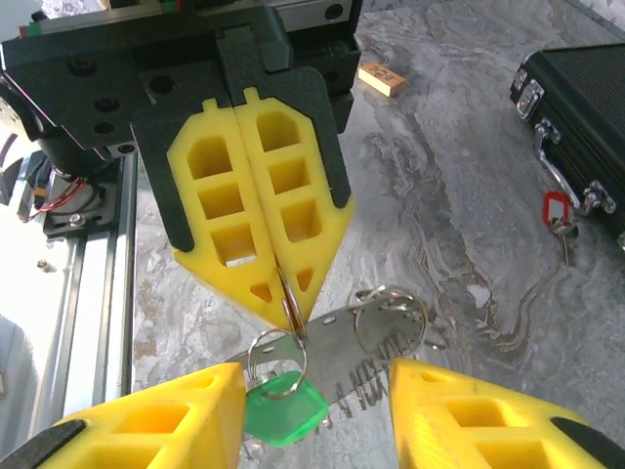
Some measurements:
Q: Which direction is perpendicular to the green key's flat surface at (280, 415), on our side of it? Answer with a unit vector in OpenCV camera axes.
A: x=0.13, y=-0.04, z=-0.99
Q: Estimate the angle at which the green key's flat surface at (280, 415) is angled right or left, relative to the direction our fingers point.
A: Right by 9 degrees
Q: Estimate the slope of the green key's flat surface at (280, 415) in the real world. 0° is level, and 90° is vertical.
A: 35 degrees
